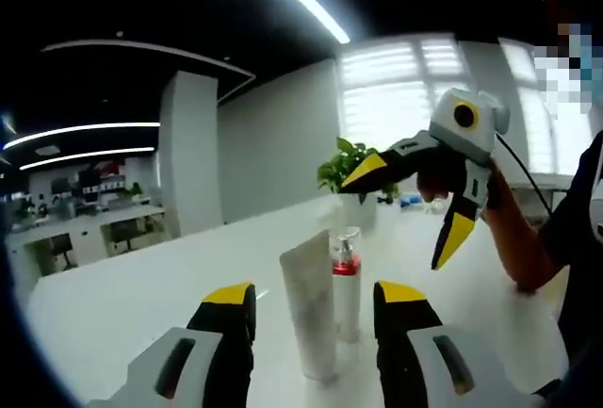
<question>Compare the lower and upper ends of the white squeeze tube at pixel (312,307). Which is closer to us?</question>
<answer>upper</answer>
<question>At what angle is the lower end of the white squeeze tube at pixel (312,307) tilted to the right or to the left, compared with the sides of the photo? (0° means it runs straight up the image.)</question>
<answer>right by 8 degrees</answer>
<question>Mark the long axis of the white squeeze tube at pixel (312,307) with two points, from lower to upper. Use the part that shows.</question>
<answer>(323,380) and (302,232)</answer>
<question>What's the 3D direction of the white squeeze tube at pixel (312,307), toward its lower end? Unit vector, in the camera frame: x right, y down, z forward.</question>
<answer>(0.11, 0.99, 0.13)</answer>
